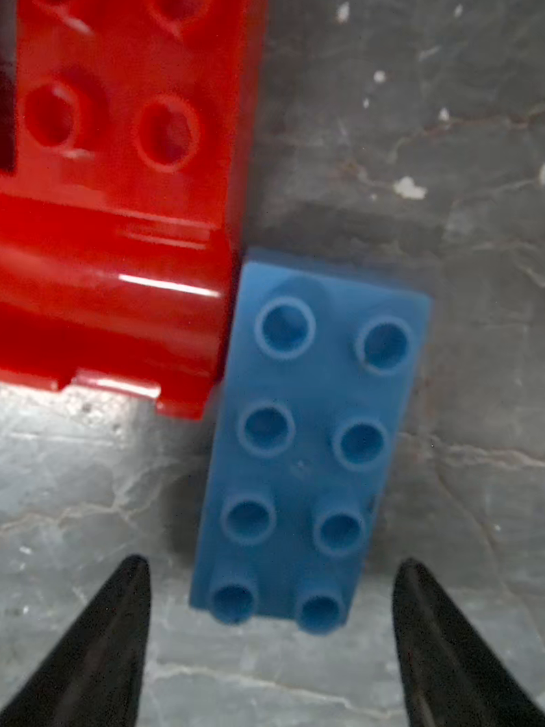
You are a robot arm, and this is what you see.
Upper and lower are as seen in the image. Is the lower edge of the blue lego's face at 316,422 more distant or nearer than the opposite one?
more distant
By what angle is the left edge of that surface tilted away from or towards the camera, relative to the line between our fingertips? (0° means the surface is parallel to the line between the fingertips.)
1° towards
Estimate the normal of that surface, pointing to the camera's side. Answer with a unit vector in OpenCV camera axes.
[-0.01, 0.36, -0.93]
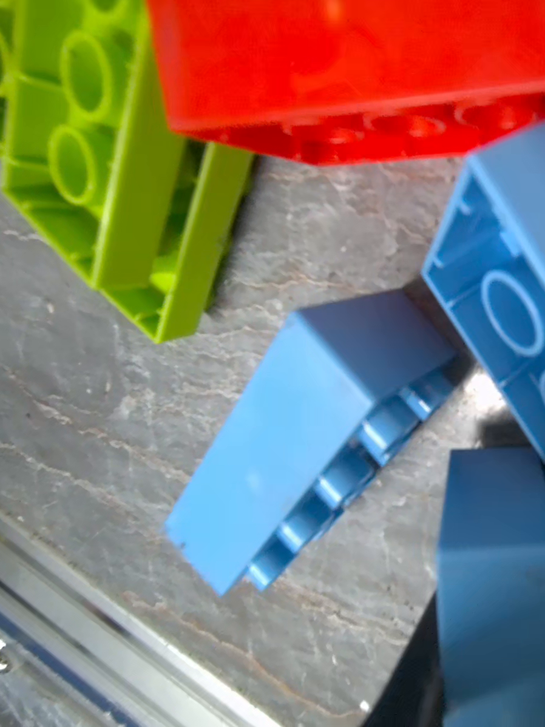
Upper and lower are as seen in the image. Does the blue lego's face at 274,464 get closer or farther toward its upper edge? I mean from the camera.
closer
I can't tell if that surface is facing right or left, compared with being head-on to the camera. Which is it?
left
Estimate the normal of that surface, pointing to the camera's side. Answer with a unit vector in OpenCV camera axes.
[-0.71, 0.26, -0.65]
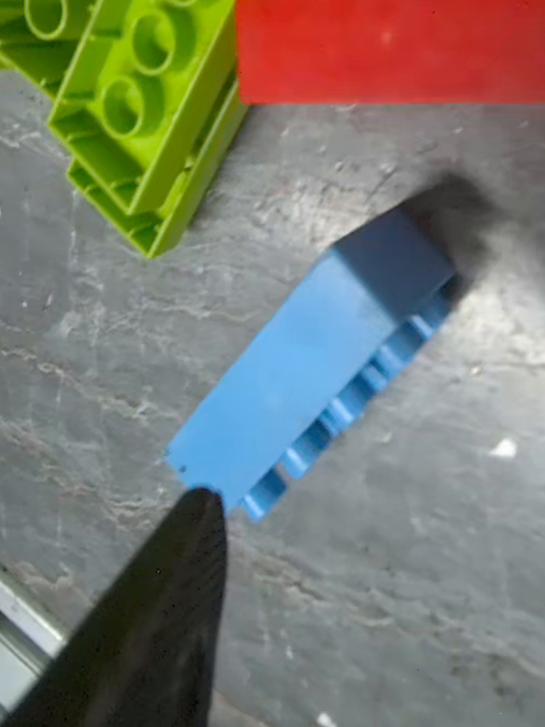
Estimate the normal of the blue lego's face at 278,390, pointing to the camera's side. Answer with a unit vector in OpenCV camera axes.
[-0.54, 0.37, -0.76]
